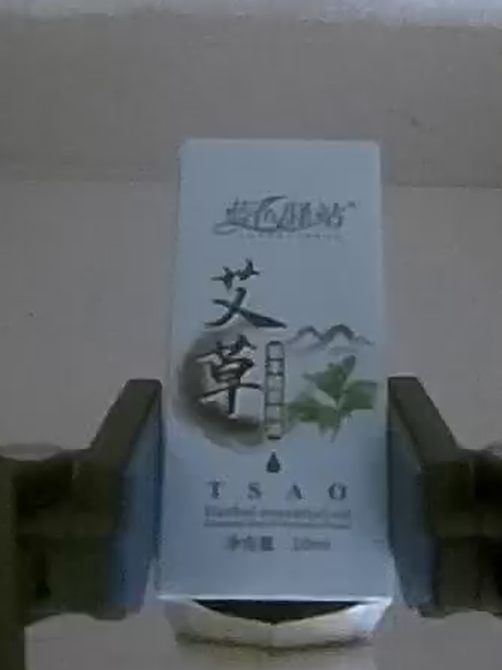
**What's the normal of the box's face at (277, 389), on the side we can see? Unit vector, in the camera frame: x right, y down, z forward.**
(-0.06, -0.41, -0.91)

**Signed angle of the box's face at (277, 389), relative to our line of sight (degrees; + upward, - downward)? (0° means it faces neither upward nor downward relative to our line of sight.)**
22

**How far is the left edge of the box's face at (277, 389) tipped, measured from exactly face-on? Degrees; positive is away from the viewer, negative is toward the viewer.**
2

